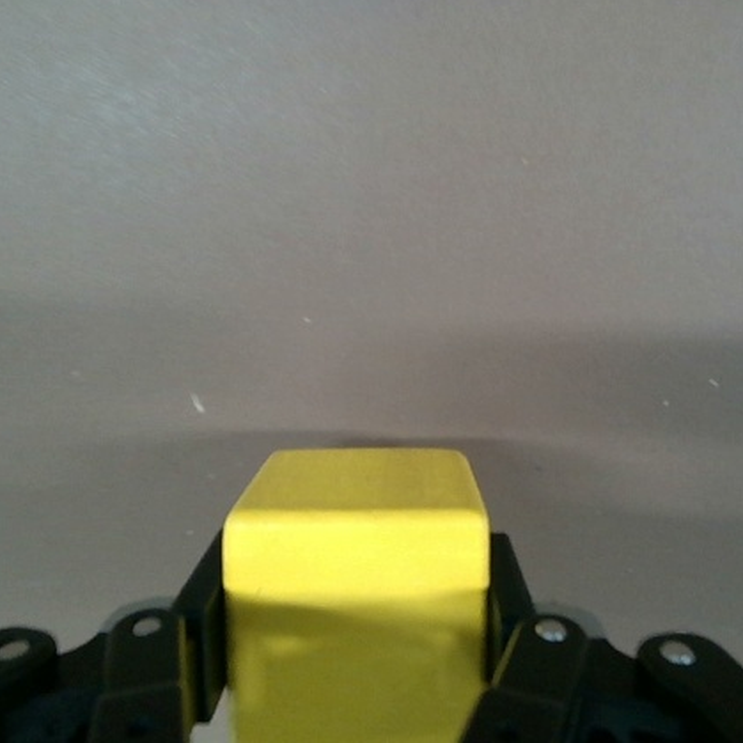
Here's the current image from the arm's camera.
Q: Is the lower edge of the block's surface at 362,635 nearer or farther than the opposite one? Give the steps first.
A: Normal (right, down, forward): x=-0.01, y=0.08, z=-1.00
Result: Farther.
